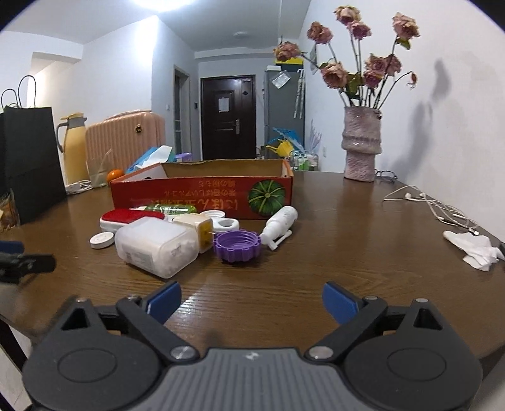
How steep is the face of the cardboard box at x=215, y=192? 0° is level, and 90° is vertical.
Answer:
88 degrees
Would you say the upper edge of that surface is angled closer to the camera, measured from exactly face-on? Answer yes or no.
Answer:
Yes
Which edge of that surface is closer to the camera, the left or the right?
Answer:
The right edge
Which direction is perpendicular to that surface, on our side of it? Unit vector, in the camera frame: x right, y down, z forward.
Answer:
[-0.08, 0.34, -0.94]
